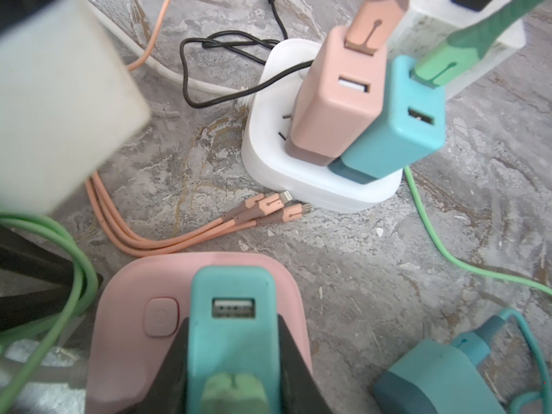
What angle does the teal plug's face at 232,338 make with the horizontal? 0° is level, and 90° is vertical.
10°
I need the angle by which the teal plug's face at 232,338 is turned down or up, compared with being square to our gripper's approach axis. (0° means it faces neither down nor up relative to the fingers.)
up by 45°
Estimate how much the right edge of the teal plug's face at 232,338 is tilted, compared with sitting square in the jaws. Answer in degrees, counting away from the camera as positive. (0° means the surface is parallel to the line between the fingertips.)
-4
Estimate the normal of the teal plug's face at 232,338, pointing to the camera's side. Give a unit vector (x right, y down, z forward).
(0.14, -0.26, -0.95)
